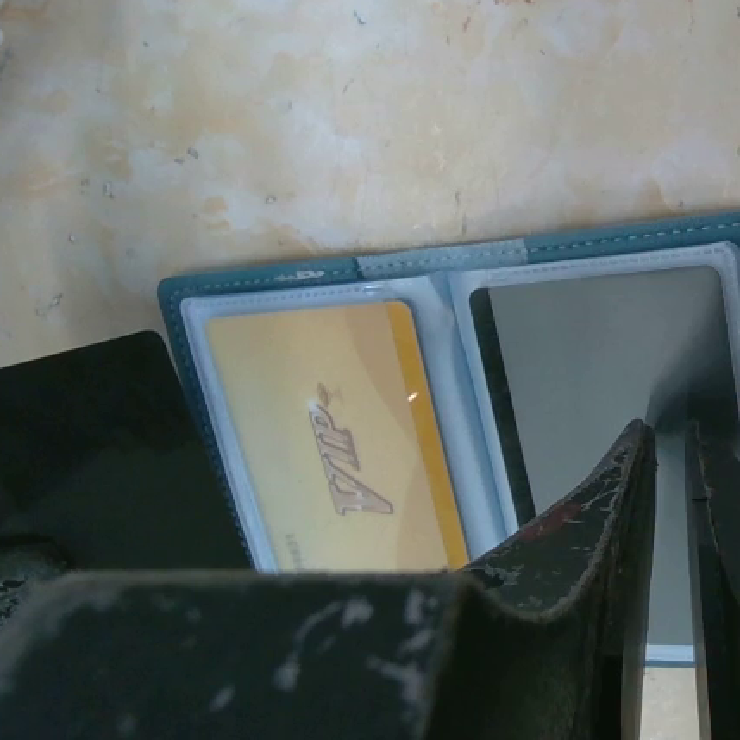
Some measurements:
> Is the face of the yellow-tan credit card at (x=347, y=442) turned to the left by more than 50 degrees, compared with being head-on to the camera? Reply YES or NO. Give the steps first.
Normal (right, down, forward): x=-0.56, y=0.29, z=-0.78
Result: NO
